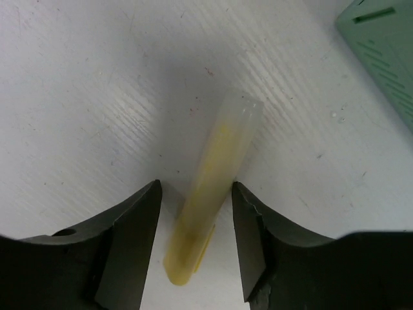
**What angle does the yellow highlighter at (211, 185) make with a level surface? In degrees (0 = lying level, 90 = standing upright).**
6°

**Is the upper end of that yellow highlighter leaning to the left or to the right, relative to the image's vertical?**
right

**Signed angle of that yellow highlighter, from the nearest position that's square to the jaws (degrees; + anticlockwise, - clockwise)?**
-24

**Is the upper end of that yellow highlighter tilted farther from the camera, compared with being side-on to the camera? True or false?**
false

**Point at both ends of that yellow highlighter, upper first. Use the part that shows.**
(248, 94) and (172, 283)

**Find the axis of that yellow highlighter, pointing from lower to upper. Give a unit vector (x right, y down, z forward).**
x=0.35, y=-0.91, z=-0.23

